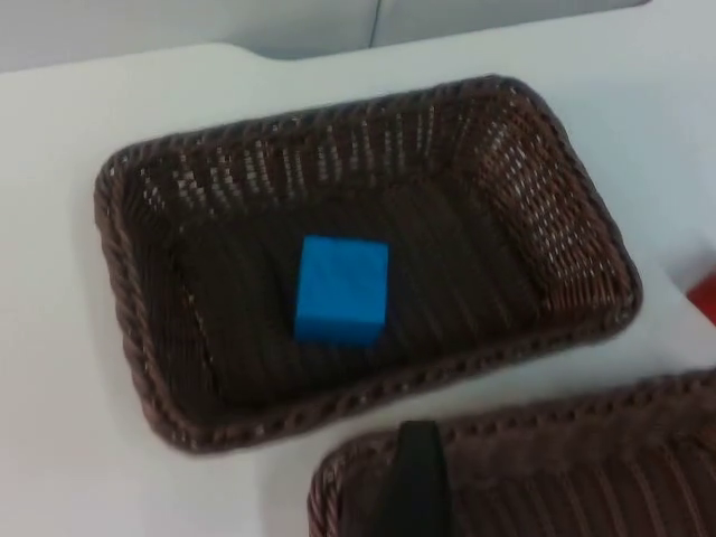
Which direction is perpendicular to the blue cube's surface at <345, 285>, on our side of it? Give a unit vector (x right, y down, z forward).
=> [0.14, -0.38, -0.92]
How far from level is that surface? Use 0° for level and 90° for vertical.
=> 4°.
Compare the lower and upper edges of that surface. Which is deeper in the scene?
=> The upper edge.
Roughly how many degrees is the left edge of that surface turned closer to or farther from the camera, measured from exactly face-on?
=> 7° closer to the camera.
